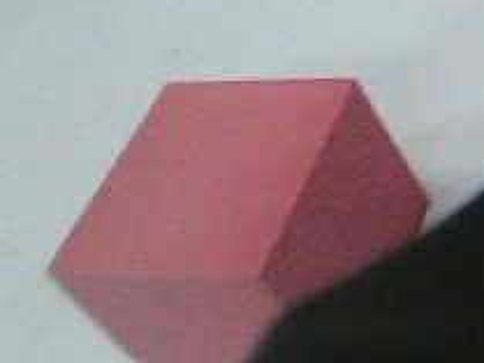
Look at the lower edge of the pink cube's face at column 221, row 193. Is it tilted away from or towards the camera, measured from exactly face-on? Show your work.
Normal (right, down, forward): (-0.43, -0.58, -0.70)
Result: Towards the camera.

